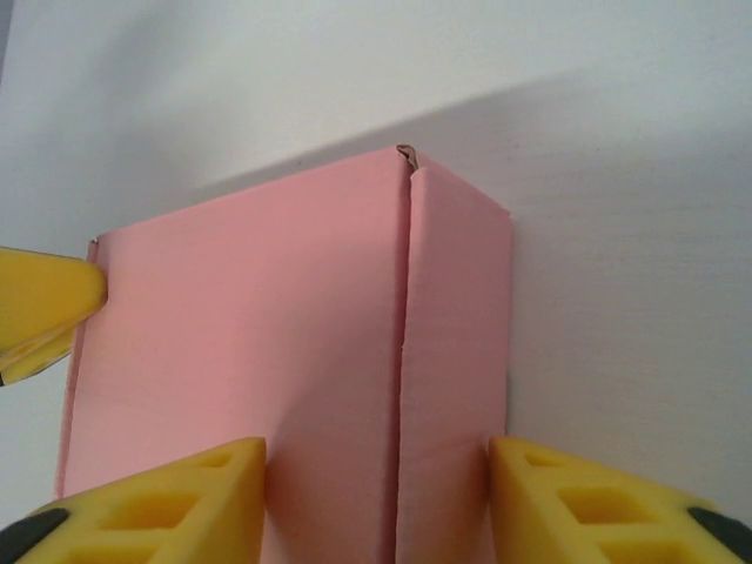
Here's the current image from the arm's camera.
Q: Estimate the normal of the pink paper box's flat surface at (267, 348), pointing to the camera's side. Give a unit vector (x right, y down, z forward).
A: [-0.64, -0.15, -0.75]
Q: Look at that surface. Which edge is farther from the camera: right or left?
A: Left.
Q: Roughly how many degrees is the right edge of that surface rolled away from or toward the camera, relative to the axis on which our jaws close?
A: Toward by 39 degrees.
